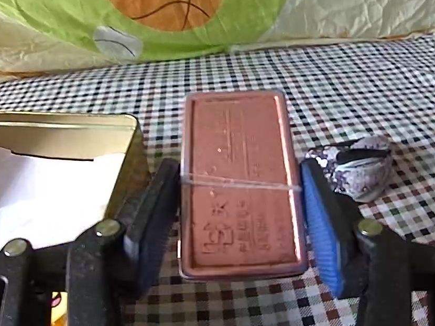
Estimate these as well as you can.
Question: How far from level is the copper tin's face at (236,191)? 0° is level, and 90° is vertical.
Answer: 25 deg

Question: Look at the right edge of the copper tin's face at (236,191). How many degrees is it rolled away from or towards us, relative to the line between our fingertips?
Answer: away from us by 2 deg

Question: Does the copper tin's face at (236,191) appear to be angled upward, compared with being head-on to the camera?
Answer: yes

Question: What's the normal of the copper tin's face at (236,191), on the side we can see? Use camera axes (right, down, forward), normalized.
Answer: (-0.02, -0.39, -0.92)

